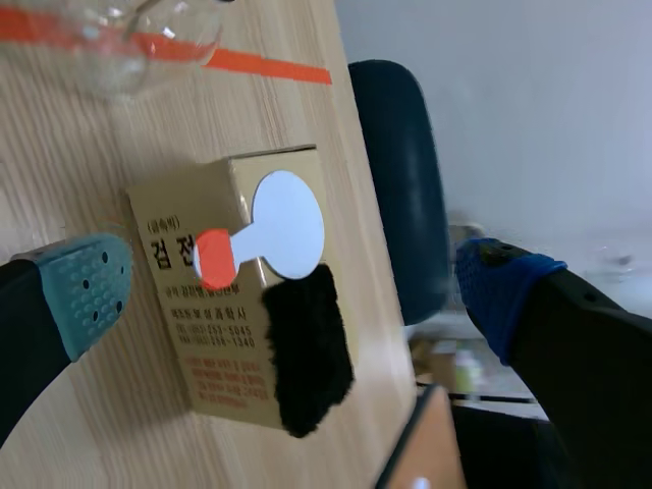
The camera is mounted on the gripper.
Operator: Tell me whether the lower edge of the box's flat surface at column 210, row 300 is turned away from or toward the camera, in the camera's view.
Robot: away from the camera
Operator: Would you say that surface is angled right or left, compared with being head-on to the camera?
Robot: left
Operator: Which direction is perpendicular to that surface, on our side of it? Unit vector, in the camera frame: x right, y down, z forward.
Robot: x=-0.52, y=0.24, z=-0.82
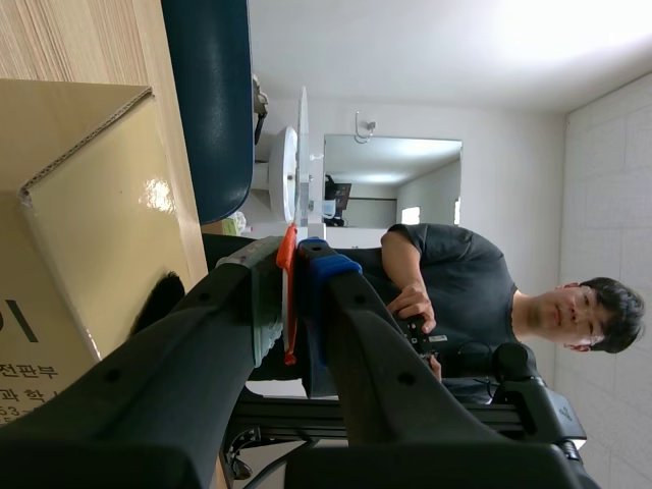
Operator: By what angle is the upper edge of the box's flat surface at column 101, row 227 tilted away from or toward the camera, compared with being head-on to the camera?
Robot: 4° toward the camera
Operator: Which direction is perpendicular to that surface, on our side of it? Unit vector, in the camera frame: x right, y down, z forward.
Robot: x=1.00, y=0.04, z=0.01
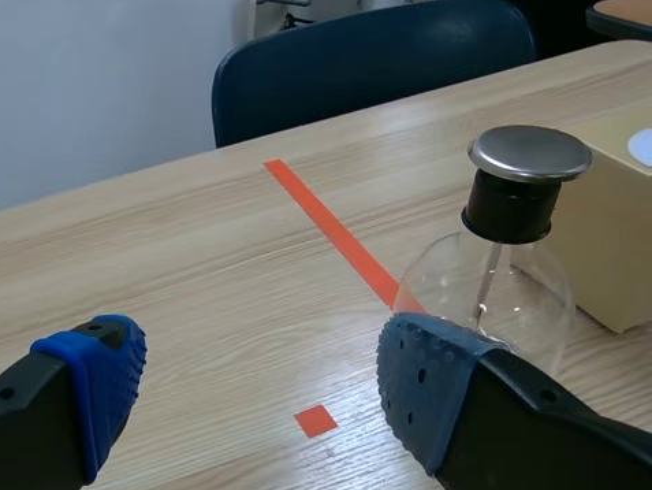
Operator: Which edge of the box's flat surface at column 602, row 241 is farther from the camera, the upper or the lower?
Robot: the lower edge
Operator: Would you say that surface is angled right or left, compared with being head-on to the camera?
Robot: left
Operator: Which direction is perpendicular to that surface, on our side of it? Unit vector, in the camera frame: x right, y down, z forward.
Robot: x=-0.90, y=0.25, z=-0.35
